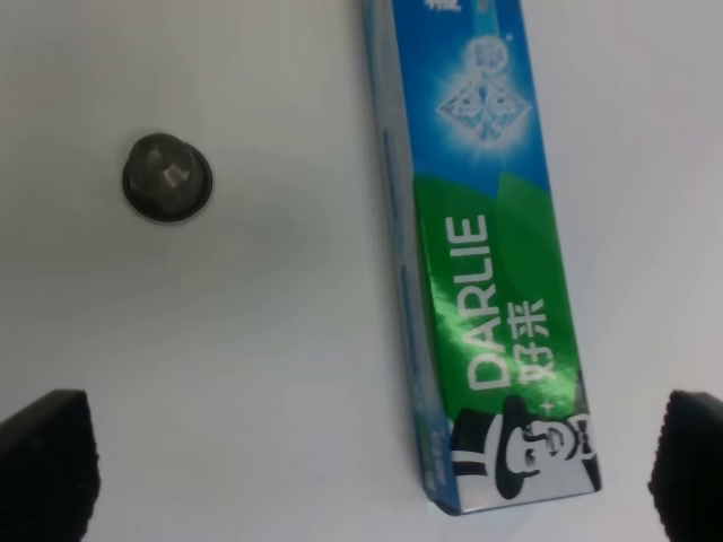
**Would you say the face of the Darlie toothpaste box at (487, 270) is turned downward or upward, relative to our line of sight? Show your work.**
Normal (right, down, forward): x=0.16, y=-0.18, z=-0.97
Result: Up

